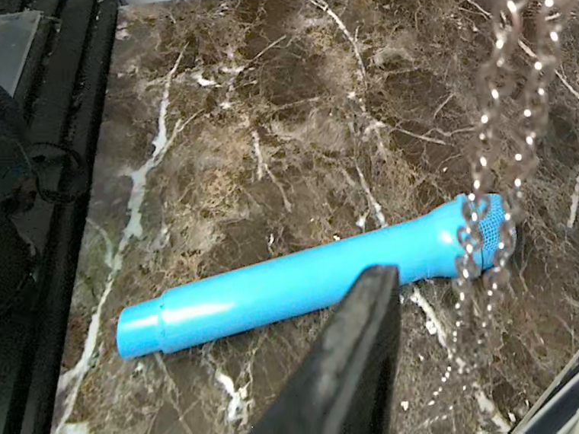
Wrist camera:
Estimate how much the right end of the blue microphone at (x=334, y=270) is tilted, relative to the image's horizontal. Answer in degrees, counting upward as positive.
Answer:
18
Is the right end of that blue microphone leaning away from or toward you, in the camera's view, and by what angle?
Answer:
Toward me by 3°
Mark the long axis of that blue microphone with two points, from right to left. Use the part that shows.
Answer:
(x=504, y=215) and (x=116, y=341)
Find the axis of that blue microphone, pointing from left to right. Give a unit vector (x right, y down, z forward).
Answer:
[0.98, -0.19, -0.11]
